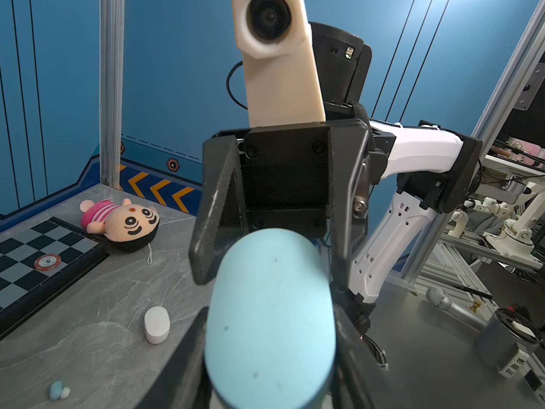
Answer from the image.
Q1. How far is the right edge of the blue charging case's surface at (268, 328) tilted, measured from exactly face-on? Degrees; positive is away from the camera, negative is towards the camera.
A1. -1

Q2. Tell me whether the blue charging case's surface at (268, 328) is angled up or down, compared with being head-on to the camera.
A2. Up

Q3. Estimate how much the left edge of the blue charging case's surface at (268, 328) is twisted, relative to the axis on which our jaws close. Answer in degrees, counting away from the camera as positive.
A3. 1

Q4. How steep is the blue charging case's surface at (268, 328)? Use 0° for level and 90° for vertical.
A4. 25°

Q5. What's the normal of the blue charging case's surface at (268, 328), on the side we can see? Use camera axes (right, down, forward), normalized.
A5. (-0.01, -0.66, -0.75)

